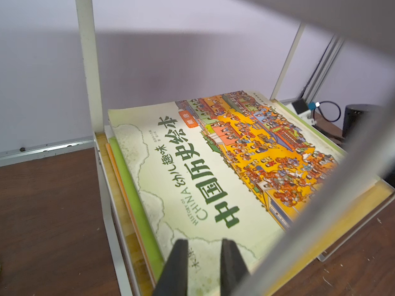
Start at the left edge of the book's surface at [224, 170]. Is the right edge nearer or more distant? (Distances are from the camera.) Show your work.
Normal (right, down, forward): x=0.17, y=-0.69, z=-0.70
Result: More distant.
